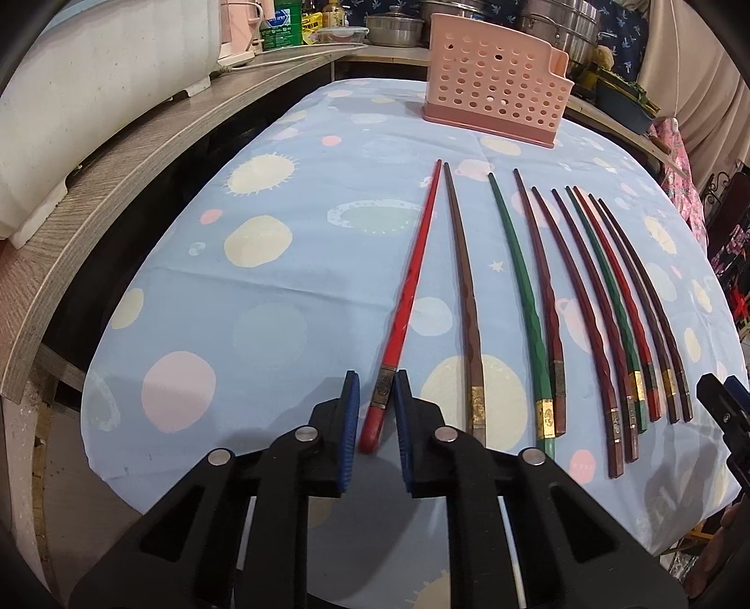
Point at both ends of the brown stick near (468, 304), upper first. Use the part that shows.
(445, 163) and (475, 446)
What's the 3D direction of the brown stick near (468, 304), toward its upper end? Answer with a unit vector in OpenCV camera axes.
x=0.09, y=-0.83, z=0.55
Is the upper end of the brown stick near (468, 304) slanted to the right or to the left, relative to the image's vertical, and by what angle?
6 degrees left
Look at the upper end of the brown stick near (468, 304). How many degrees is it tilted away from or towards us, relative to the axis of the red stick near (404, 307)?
2 degrees towards
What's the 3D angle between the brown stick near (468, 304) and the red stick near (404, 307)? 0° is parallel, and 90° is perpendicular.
10 degrees
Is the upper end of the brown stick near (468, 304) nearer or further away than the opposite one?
further away
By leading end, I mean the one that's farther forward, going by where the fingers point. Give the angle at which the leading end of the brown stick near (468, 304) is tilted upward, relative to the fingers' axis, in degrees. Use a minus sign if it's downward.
41
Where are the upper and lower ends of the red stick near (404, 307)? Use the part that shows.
(439, 159) and (364, 454)
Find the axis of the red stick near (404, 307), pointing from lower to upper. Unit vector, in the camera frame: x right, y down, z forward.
x=0.26, y=-0.81, z=0.53
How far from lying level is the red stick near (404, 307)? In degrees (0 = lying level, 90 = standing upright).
0 degrees
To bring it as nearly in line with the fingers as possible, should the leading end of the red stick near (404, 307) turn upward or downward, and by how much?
turn it 42 degrees down
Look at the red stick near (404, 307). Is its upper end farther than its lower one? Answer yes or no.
yes
